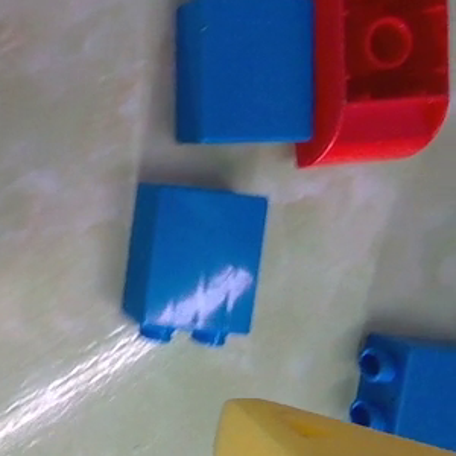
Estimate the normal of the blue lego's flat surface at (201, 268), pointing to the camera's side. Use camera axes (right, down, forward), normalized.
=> [0.49, 0.10, -0.87]
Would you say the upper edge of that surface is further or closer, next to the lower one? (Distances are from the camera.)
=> closer
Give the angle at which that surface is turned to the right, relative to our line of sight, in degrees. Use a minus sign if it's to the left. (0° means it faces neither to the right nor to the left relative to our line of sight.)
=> 27
